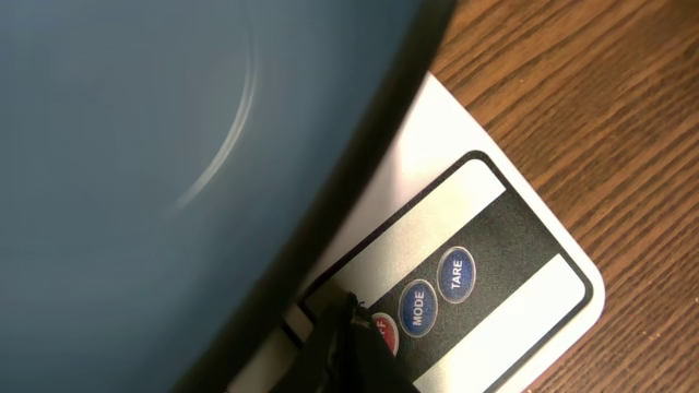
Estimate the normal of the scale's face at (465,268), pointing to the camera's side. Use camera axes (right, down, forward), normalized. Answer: [0.04, -0.07, -1.00]
